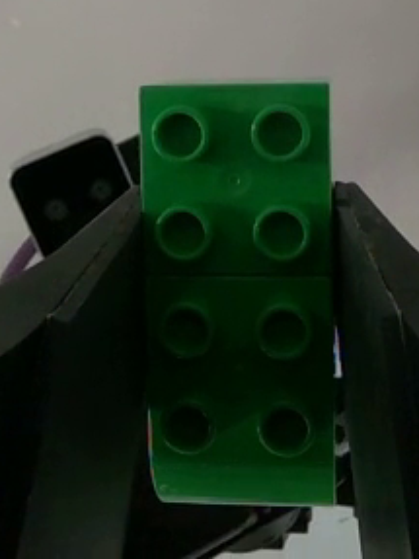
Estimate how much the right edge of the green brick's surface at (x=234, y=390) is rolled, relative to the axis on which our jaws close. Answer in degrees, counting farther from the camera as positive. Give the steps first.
Normal (right, down, forward): x=-0.16, y=0.19, z=-0.97
Line between the fingertips: x=1.00, y=0.00, z=-0.09
Result: -4
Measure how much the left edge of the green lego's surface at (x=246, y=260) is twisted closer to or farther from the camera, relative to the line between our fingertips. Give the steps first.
Normal (right, down, forward): x=-0.21, y=0.16, z=-0.96
Line between the fingertips: x=1.00, y=0.00, z=-0.09
Result: Farther from the camera by 7 deg.
